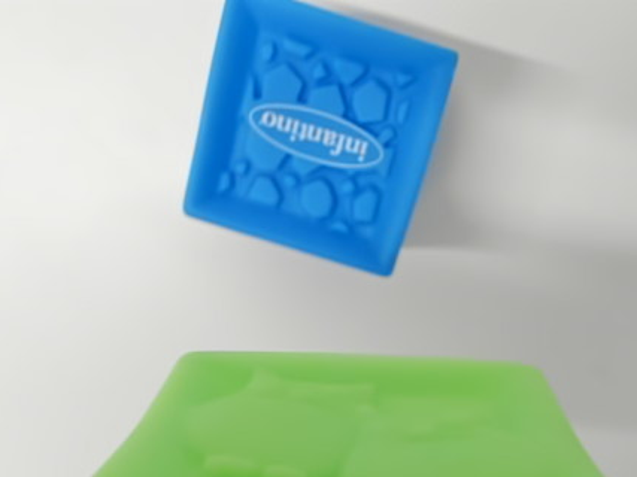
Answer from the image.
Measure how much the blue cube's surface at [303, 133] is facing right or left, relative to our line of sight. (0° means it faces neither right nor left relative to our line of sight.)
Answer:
6 degrees left.
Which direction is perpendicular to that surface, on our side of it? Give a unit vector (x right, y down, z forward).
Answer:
x=-0.09, y=0.16, z=-0.98
